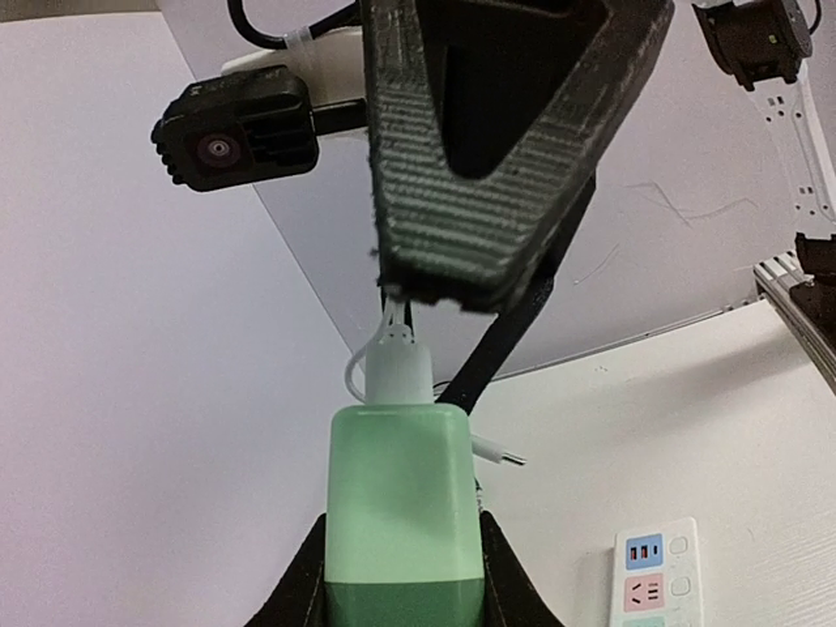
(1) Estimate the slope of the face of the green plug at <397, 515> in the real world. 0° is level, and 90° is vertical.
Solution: 44°
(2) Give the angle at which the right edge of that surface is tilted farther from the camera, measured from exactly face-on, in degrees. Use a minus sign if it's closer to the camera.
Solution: -3
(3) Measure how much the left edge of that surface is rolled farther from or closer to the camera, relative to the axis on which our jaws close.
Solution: 2° farther
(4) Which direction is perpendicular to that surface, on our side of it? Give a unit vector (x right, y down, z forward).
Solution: (-0.01, -0.54, -0.84)
